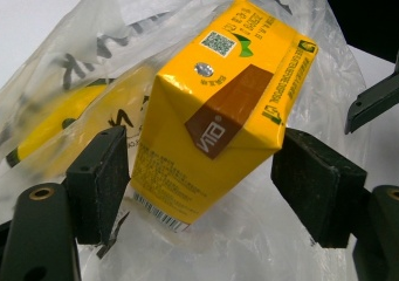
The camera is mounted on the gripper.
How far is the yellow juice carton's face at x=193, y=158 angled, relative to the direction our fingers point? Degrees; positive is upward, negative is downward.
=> -30
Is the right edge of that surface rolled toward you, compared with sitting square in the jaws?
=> yep
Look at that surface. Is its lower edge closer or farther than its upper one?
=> farther
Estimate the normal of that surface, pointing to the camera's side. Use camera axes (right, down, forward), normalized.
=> (-0.41, 0.65, -0.63)
